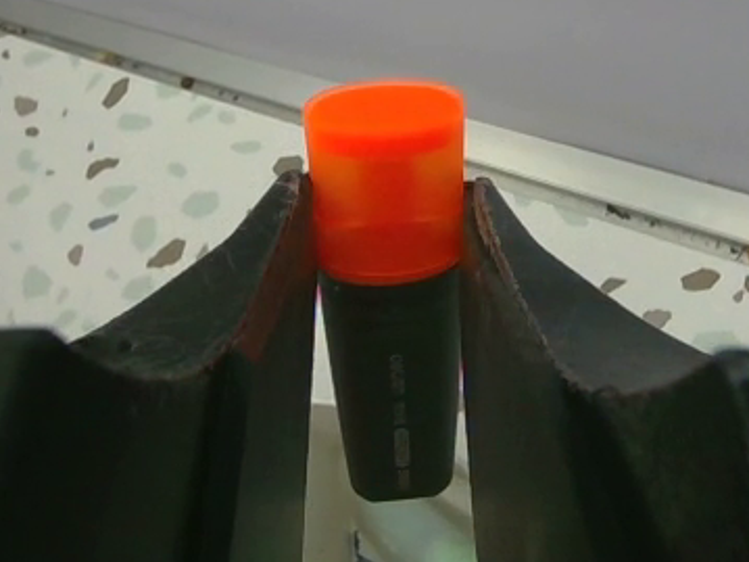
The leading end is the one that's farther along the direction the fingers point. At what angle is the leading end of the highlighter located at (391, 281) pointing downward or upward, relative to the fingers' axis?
59 degrees up
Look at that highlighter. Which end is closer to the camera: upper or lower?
upper
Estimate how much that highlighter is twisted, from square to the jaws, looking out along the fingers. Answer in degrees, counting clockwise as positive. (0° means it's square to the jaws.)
-3
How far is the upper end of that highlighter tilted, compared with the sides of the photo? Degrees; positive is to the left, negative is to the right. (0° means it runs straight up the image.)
3
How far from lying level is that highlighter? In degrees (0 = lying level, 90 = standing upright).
52 degrees
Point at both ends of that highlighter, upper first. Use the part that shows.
(380, 83) and (402, 498)
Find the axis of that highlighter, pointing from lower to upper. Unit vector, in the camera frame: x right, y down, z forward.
(-0.05, -0.85, -0.53)
